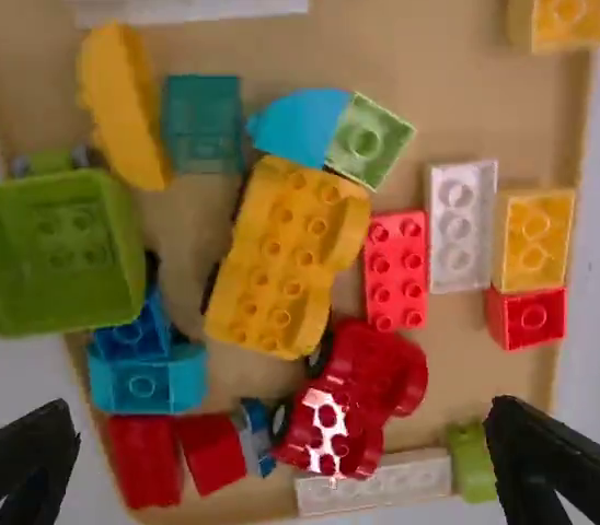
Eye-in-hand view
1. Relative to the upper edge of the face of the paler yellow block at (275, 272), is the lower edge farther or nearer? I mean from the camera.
Farther
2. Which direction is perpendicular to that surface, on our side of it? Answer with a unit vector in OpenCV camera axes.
(0.12, 0.30, -0.95)
